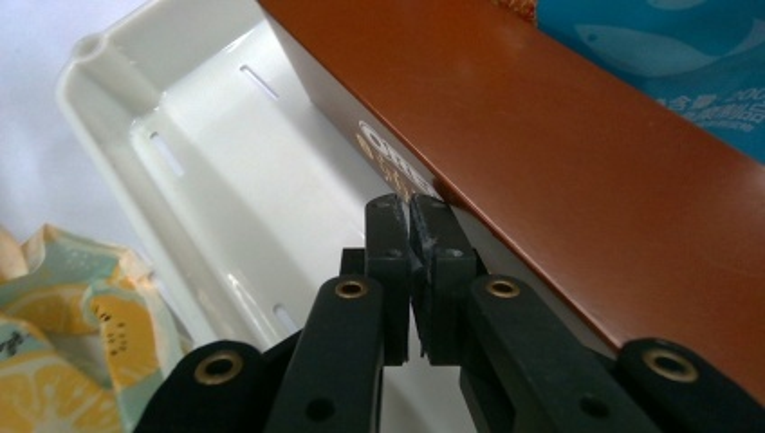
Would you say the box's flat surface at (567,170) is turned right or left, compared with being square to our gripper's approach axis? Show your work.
Normal (right, down, forward): [-0.19, -0.37, -0.91]
Fingers: [-0.01, -0.31, 0.95]
Result: left
